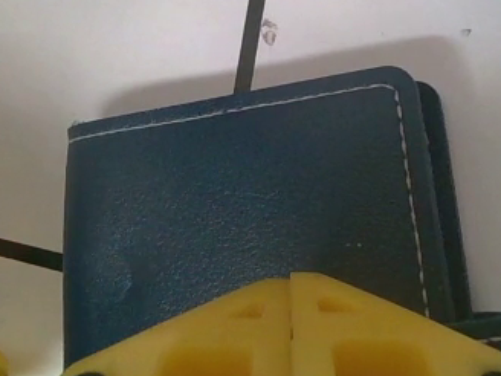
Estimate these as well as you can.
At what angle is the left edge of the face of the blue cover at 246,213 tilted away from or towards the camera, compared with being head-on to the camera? 26° away
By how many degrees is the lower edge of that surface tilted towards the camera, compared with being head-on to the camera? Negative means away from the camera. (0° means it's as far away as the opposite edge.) 1
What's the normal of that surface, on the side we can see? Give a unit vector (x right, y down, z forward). x=-0.43, y=-0.06, z=-0.90
